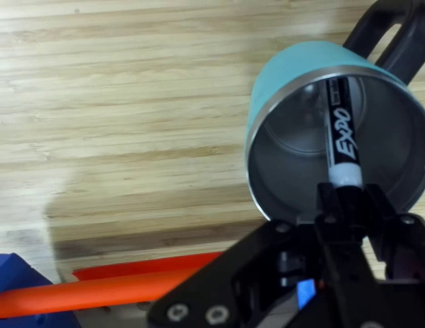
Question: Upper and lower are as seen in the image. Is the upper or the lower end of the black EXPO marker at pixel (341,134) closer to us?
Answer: The lower end.

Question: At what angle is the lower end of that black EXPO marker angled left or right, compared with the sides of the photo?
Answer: Right by 5°.

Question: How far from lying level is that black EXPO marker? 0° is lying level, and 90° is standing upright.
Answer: 57°.

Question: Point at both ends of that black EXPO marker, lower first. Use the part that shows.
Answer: (346,189) and (335,77)

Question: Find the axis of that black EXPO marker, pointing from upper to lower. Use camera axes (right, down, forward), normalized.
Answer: (-0.12, 0.86, -0.50)

